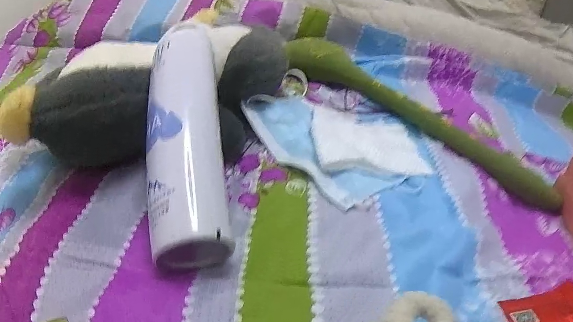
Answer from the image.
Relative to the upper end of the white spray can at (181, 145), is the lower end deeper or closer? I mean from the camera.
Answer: Closer
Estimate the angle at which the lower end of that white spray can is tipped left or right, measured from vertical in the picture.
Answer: 2° right
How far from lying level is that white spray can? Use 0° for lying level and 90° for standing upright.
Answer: 25°
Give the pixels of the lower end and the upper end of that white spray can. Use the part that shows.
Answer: (193, 268) and (185, 22)
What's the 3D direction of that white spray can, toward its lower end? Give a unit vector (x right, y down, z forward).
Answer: (0.19, 0.83, -0.53)
